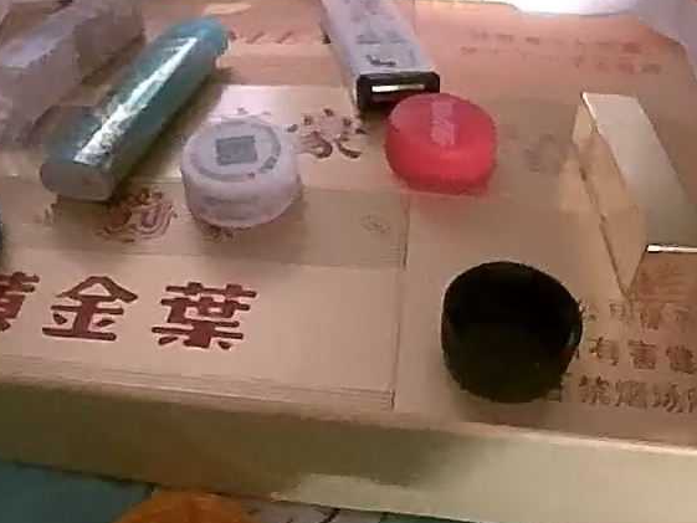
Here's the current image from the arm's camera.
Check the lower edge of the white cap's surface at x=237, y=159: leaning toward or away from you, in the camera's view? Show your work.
Normal (right, down, forward): x=0.00, y=-0.58, z=-0.81
Result: Toward me
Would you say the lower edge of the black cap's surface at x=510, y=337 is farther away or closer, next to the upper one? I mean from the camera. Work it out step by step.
Normal (right, down, forward): x=-0.12, y=-0.59, z=-0.80
Result: Closer
